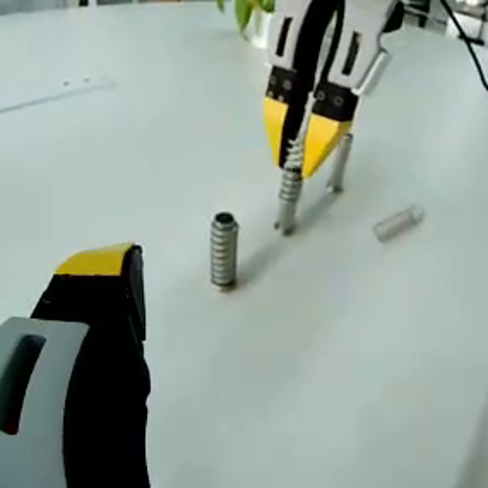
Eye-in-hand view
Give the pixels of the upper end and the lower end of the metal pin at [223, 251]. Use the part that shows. [225, 213] and [223, 290]
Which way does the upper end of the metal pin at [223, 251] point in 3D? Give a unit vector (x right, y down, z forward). (0.07, -0.71, -0.70)
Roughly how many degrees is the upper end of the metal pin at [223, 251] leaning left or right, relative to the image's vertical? right by 2 deg
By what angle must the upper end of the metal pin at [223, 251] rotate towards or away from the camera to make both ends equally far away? turn it away from the camera by 47 deg
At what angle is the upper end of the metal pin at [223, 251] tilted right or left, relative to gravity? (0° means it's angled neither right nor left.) 0 deg
